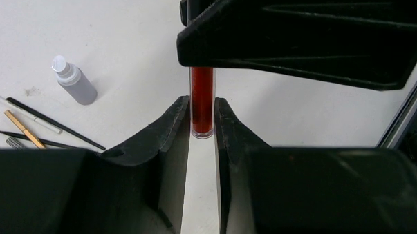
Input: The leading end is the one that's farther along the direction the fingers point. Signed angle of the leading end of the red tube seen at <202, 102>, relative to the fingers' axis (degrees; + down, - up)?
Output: -72
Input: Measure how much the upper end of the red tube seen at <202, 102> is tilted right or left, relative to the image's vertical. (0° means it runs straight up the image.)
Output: right by 1 degree
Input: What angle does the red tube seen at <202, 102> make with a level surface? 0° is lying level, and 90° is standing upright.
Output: 58 degrees
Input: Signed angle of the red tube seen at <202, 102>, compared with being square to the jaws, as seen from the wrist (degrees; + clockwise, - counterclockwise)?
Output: 2
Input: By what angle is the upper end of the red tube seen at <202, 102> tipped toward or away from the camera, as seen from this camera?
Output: toward by 39 degrees
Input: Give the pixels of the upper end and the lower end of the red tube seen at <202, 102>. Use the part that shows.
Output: <203, 67> and <202, 138>
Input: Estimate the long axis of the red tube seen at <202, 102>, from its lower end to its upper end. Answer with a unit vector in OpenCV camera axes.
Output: [0.02, -0.75, -0.66]
